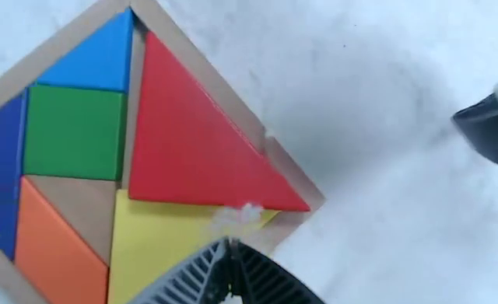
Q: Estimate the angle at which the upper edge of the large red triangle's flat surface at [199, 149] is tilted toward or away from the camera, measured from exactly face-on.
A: 8° away from the camera.
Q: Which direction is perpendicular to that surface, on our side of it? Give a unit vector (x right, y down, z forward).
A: (0.12, -0.13, -0.98)
